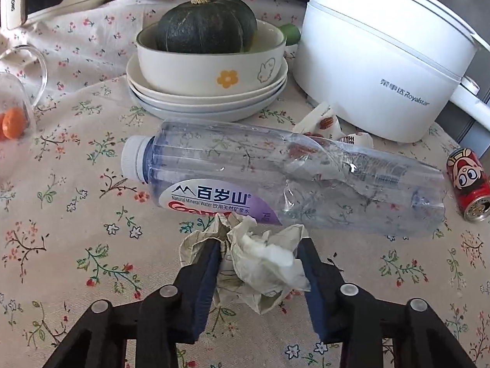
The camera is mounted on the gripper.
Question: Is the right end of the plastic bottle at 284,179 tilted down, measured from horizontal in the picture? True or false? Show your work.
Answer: Ends: right 445,208; left 122,154
Result: True

